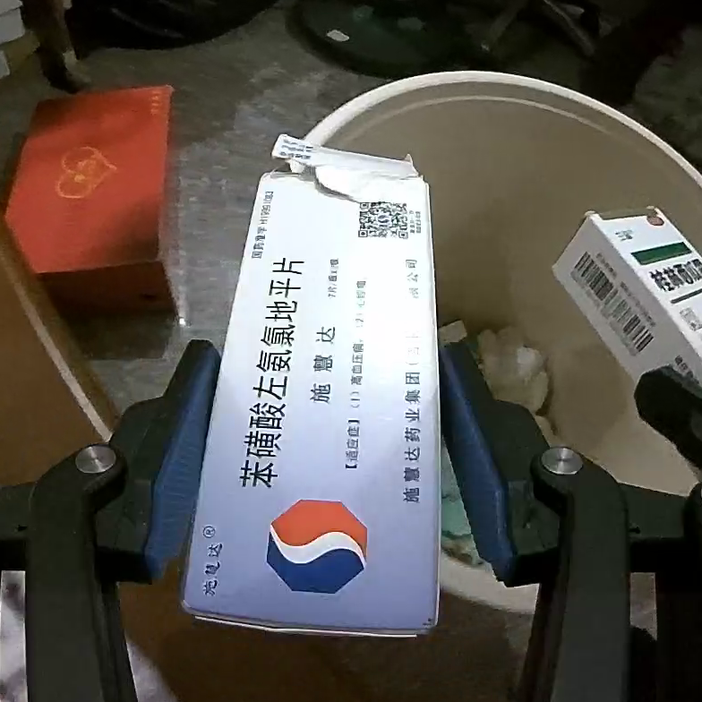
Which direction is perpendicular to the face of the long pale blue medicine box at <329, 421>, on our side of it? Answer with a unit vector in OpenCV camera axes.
[0.02, -0.46, -0.89]
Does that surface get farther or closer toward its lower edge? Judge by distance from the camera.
closer
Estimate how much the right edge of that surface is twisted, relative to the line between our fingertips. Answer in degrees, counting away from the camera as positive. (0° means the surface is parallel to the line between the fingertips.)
-2
